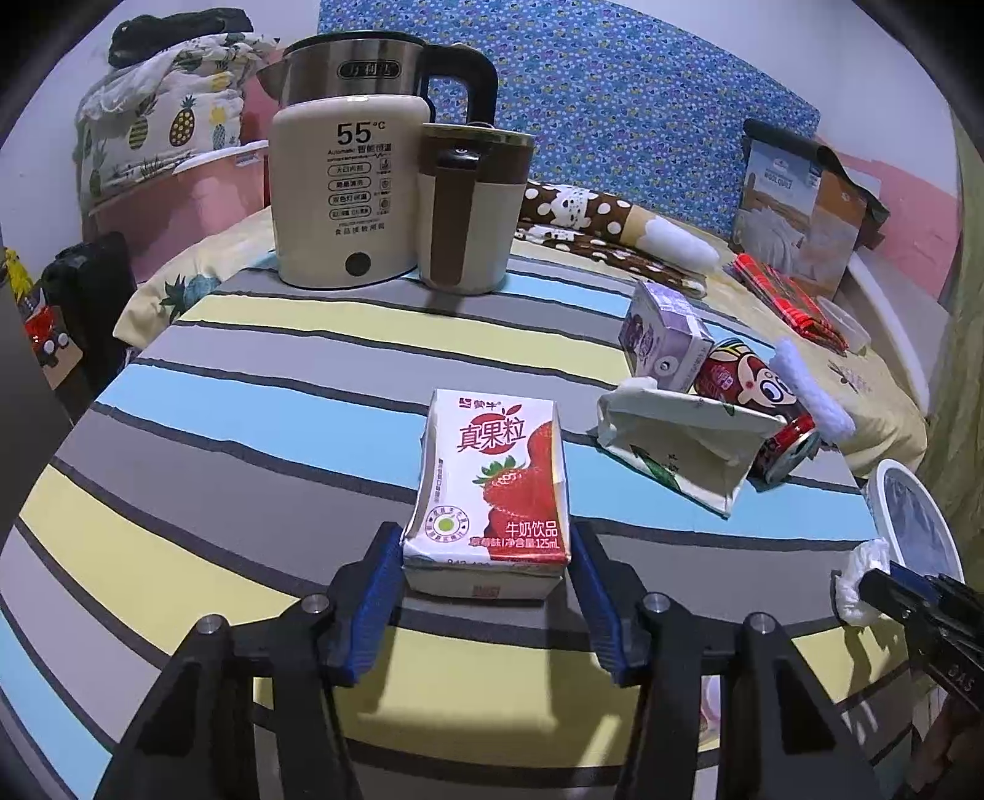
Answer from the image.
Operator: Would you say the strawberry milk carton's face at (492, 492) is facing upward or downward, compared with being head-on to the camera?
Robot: Upward.
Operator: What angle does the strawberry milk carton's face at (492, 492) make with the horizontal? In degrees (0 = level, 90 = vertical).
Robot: 6°.
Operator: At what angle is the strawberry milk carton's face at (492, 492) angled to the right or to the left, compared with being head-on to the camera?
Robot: 4° to the right.
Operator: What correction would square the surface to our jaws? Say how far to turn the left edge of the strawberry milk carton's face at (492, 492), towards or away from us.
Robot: Turn it 2° away from us.
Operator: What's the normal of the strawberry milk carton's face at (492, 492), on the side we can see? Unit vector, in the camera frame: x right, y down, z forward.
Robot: (0.06, -0.71, -0.70)
